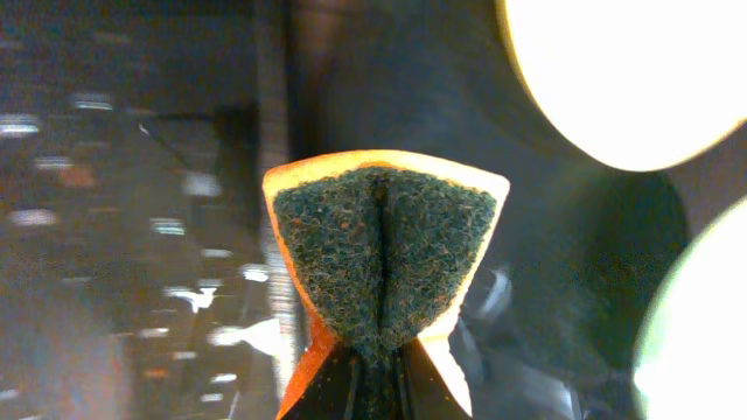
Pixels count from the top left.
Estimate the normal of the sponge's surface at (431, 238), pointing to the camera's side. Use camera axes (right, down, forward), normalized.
(0.05, 0.08, -1.00)

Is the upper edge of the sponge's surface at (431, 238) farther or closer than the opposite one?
closer

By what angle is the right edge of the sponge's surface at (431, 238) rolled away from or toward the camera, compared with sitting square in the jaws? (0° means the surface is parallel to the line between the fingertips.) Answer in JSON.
{"direction": "away", "degrees": 4}

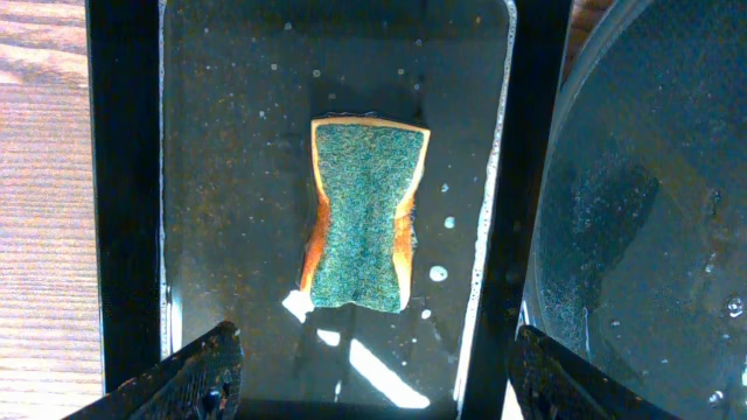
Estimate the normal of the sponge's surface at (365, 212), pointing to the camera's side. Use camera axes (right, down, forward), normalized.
(0.03, 0.19, -0.98)

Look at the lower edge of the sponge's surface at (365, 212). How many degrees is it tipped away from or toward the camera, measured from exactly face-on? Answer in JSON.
{"direction": "away", "degrees": 12}

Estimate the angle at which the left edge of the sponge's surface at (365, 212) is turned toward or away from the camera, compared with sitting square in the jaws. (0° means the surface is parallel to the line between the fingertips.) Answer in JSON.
{"direction": "toward", "degrees": 2}

